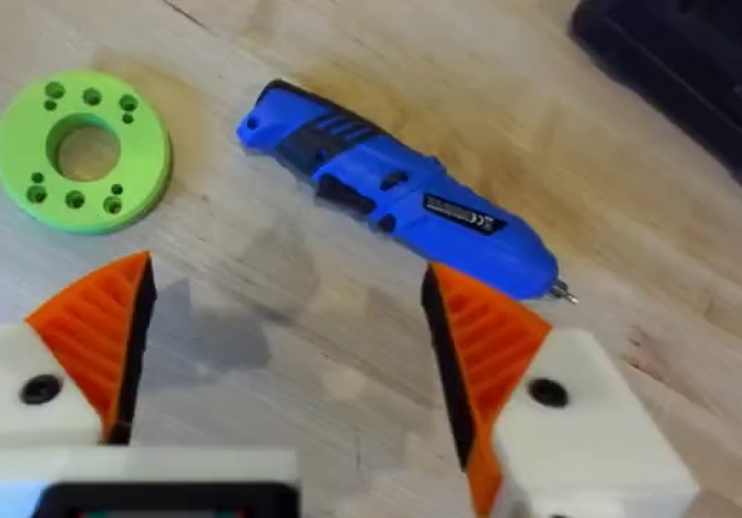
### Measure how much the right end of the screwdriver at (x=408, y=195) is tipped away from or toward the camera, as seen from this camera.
11 deg away

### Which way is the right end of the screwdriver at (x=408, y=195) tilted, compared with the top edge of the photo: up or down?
down

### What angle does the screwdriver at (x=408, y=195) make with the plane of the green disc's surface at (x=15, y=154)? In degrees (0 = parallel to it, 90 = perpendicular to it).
3 deg

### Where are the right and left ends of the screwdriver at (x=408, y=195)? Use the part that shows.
(x=576, y=302) and (x=254, y=98)

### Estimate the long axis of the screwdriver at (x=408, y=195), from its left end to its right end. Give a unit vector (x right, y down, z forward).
[0.83, 0.53, 0.18]

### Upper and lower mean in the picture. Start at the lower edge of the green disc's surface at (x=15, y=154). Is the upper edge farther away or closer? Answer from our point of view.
farther away

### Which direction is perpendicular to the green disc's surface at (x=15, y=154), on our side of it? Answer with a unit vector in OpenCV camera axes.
[0.34, -0.11, -0.93]

